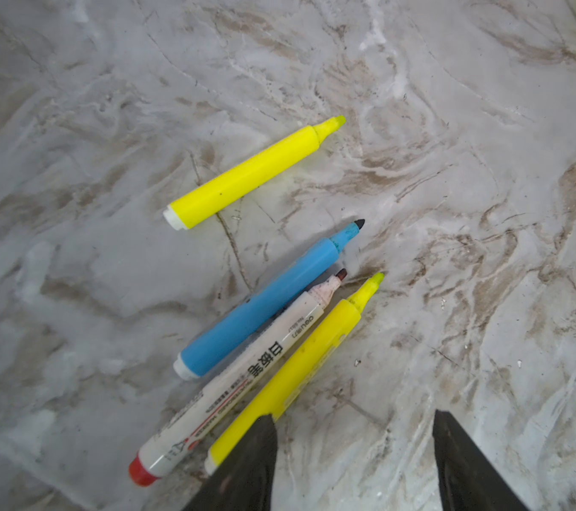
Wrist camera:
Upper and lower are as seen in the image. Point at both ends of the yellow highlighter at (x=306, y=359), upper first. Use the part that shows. (x=383, y=274) and (x=205, y=469)
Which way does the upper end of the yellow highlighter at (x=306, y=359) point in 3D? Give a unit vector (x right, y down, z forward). [0.74, -0.65, 0.18]
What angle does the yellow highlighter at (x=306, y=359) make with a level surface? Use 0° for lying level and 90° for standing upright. 1 degree
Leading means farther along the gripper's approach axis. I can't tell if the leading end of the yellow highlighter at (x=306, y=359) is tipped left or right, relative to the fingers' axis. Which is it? Right
